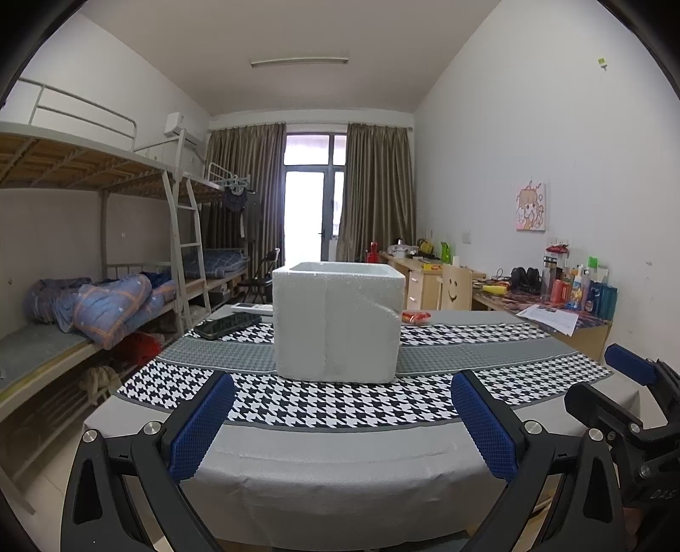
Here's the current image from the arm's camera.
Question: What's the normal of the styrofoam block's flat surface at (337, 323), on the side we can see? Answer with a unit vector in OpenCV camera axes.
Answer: (-0.02, 0.15, -0.99)

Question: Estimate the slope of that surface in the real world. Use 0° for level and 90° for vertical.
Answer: 90 degrees

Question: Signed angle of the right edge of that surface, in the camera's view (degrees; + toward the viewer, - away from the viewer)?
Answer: 2

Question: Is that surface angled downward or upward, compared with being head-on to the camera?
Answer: downward

